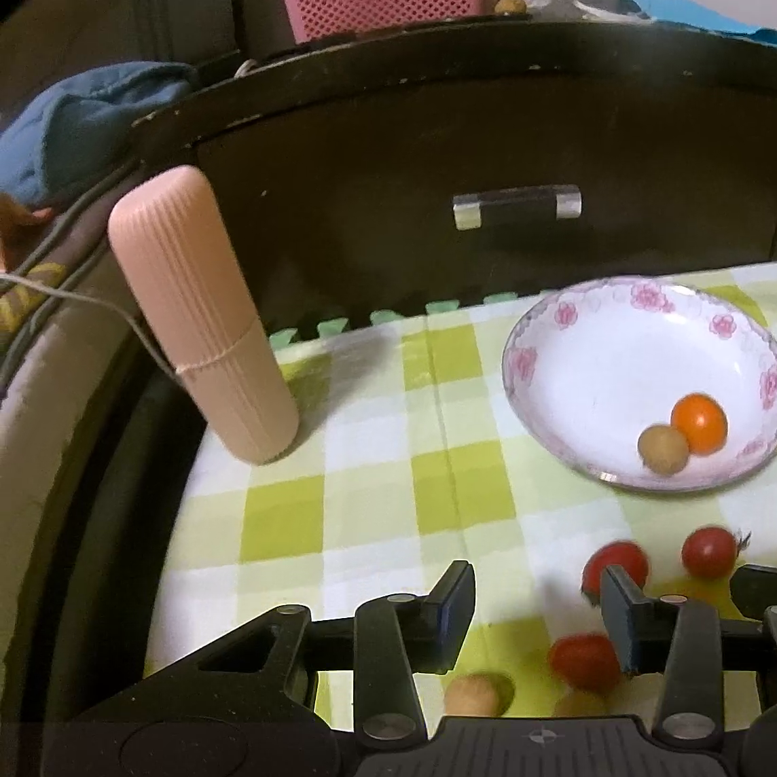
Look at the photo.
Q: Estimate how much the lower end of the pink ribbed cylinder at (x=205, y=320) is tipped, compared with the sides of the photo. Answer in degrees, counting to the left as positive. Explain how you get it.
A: Ends: lower (x=278, y=455); upper (x=148, y=180)
Result: -25
